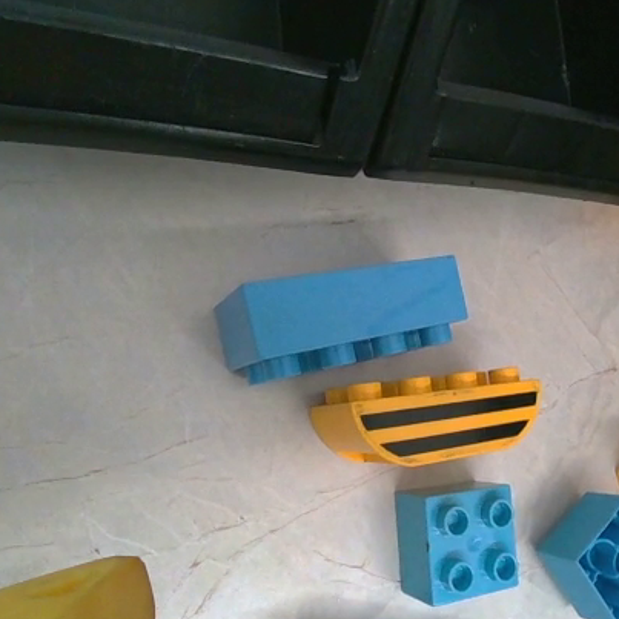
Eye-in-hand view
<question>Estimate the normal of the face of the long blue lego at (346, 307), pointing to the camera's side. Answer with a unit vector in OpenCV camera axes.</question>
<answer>(0.35, -0.18, -0.92)</answer>
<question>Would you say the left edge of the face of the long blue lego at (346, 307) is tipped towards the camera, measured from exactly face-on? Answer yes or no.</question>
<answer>yes</answer>
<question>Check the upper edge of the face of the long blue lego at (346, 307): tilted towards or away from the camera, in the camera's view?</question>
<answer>away</answer>
